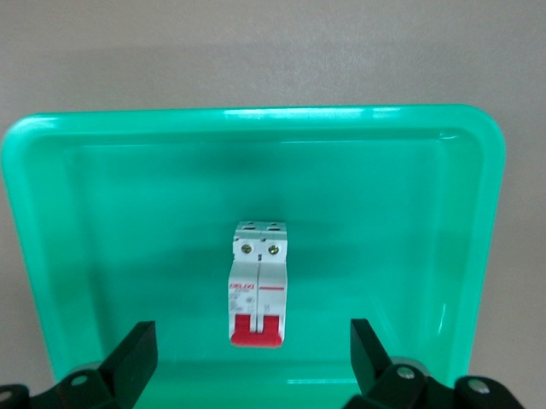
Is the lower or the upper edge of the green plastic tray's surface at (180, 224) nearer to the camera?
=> upper
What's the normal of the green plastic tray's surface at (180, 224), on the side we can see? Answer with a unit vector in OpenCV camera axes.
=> (-0.02, 0.28, -0.96)
